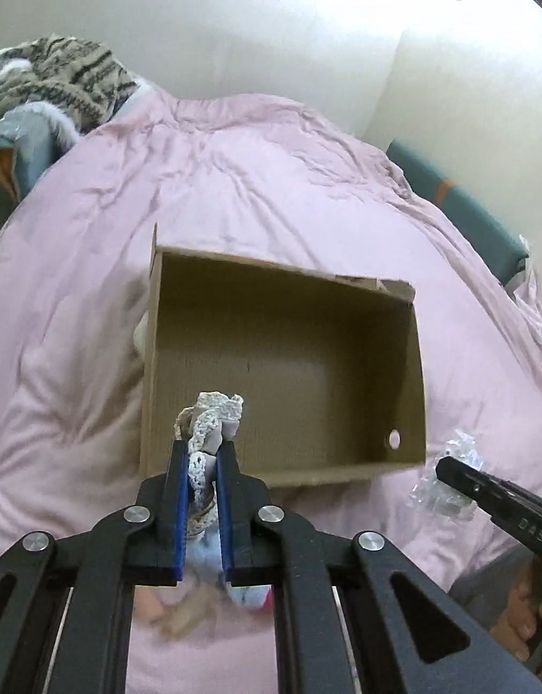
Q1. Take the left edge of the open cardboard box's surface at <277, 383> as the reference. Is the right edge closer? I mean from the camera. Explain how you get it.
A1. Normal (right, down, forward): [0.40, -0.28, -0.87]
Result: no

